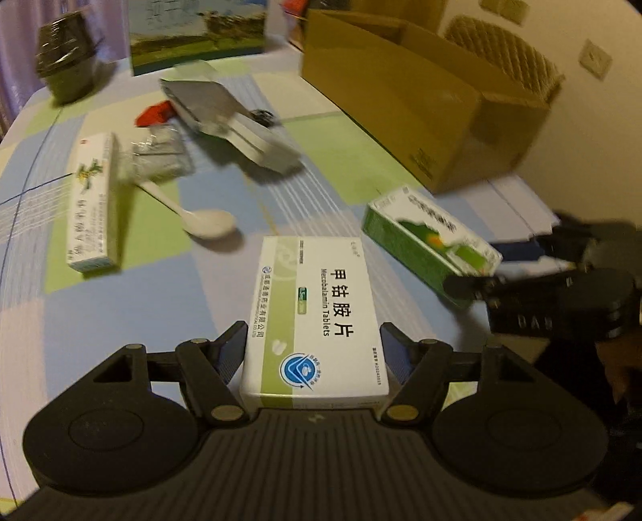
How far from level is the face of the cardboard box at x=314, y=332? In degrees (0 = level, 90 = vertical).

8 deg

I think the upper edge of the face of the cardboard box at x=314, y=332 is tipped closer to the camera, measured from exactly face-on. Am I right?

no

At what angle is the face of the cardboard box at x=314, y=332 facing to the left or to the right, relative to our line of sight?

1 deg to the right

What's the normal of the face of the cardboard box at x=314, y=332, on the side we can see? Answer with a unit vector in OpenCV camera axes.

[0.03, -0.60, -0.80]

